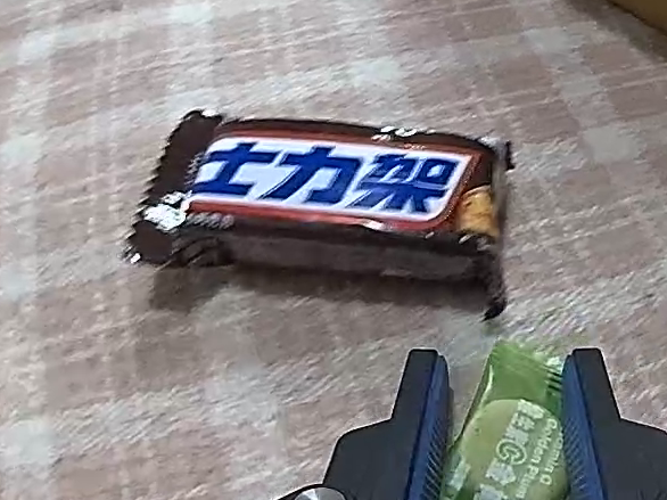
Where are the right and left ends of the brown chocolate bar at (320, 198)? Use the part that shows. (511, 208) and (131, 188)
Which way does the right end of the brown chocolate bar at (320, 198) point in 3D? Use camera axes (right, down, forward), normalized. (0.98, 0.06, -0.20)
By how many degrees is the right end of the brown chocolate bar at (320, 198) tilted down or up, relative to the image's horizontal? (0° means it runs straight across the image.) down by 3°
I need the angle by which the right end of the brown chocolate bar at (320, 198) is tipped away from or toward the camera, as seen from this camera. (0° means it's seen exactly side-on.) toward the camera by 14°
